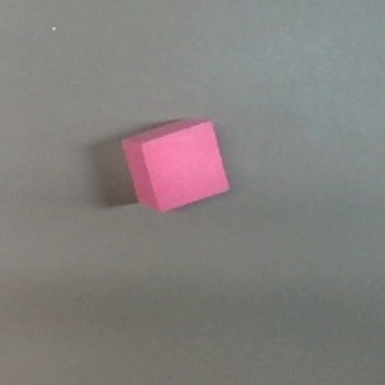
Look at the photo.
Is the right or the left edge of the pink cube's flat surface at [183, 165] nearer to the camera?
Left.

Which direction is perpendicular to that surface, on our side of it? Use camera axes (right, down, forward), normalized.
x=0.32, y=0.11, z=-0.94

